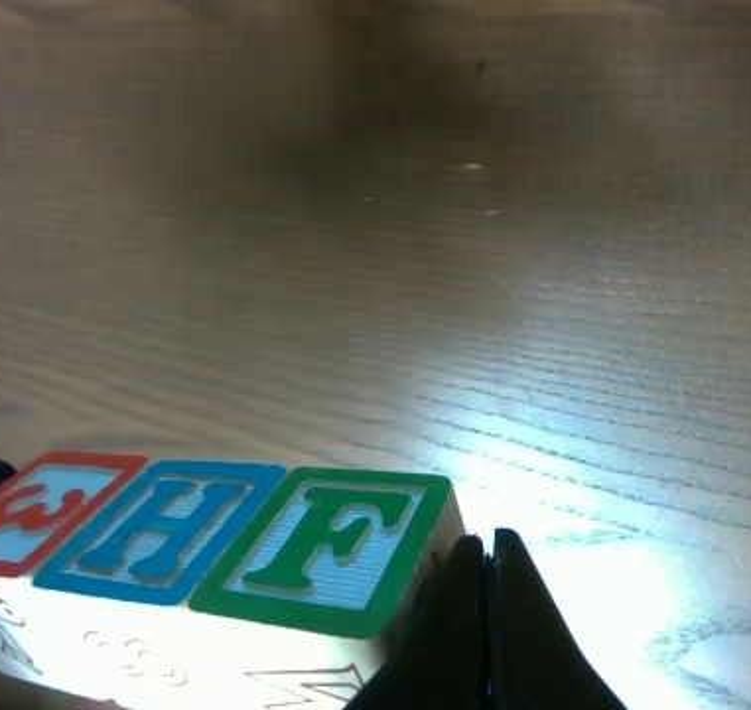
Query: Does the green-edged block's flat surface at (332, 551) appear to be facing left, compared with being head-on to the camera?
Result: Yep.
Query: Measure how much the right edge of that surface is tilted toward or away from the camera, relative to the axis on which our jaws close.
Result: 8 degrees toward.
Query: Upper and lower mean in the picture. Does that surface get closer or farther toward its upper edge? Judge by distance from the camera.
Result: Farther.
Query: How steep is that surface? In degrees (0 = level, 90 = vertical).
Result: 66 degrees.
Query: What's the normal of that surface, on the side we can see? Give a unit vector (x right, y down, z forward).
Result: [-0.21, -0.84, -0.51]
